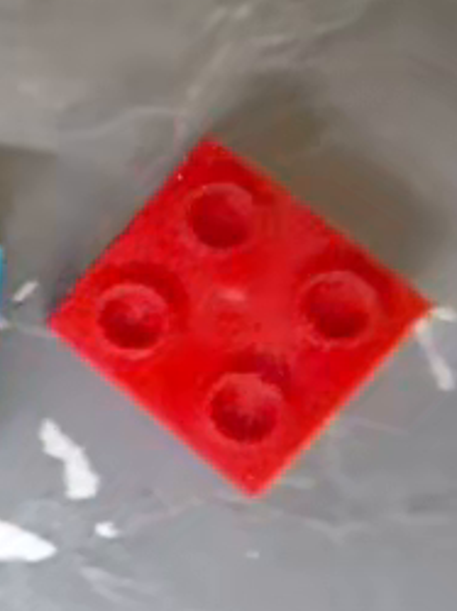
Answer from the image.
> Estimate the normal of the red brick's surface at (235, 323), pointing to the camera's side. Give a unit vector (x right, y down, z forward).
(0.13, 0.02, -0.99)
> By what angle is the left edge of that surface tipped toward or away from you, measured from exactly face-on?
8° toward
